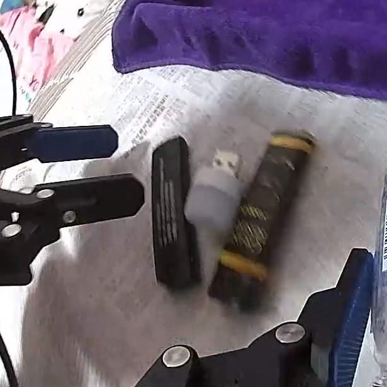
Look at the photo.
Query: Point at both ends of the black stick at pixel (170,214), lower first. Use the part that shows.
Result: (178,291) and (169,136)
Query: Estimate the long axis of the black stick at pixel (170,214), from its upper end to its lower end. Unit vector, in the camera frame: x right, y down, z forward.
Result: [0.06, 0.84, -0.54]
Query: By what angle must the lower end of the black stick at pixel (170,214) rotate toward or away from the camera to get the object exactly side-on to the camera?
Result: Turn it away from the camera by 31°
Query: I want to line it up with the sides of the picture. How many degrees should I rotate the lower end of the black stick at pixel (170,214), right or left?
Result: Turn it left by 3°
